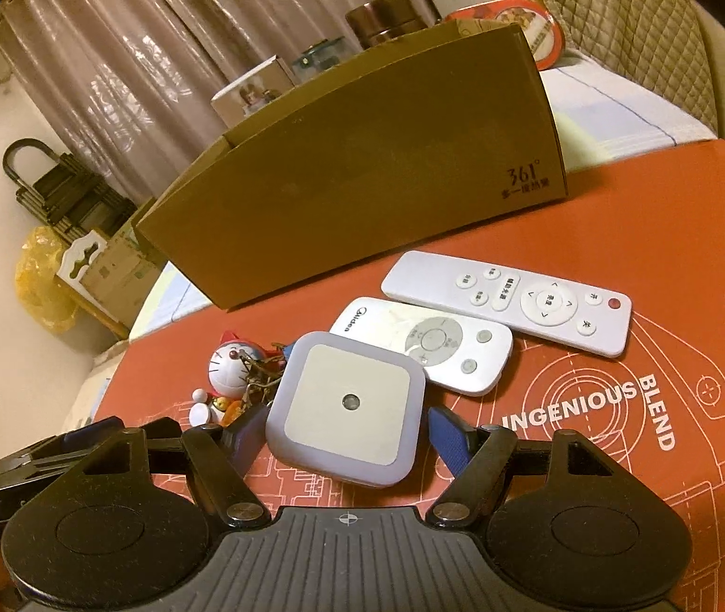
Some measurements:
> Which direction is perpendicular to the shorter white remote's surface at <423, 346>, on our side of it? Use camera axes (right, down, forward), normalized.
(-0.49, -0.60, -0.63)
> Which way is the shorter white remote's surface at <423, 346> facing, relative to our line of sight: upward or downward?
upward
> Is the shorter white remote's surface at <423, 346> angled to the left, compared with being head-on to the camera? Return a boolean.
true
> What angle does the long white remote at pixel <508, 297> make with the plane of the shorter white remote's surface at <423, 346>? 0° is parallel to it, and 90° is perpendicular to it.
6°
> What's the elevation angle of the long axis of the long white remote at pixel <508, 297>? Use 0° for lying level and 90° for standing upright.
4°
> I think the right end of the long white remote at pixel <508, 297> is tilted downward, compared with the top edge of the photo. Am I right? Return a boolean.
true
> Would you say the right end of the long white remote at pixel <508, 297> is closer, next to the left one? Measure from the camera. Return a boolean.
true
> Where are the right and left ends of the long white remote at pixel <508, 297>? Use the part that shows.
<629, 330> and <384, 269>
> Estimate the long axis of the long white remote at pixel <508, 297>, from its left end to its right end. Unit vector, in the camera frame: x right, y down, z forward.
(0.74, 0.22, -0.63)
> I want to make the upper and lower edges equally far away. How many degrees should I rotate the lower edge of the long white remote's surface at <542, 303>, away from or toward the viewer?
turn it away from the viewer by 37°
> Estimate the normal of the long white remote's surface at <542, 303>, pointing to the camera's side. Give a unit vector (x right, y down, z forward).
(-0.40, -0.59, -0.70)
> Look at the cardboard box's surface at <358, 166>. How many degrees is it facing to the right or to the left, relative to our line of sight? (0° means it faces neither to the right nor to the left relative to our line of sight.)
to the left by 4°
